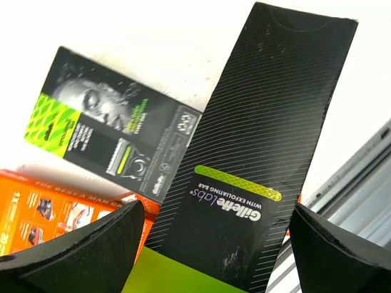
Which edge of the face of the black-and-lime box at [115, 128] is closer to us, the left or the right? the right edge
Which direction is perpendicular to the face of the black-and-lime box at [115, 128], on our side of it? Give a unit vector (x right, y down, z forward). (-0.13, 0.01, -0.99)
